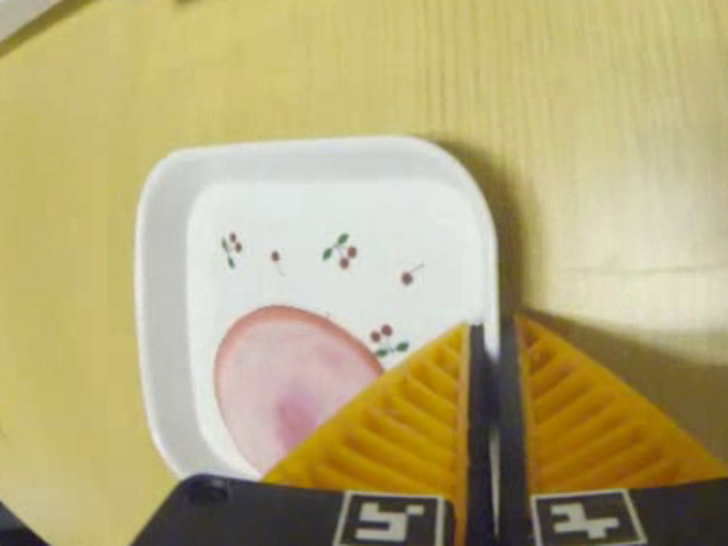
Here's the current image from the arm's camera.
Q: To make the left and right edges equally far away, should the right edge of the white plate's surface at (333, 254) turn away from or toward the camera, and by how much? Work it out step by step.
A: Normal (right, down, forward): x=-0.56, y=0.06, z=-0.83
Result: turn it away from the camera by 37 degrees
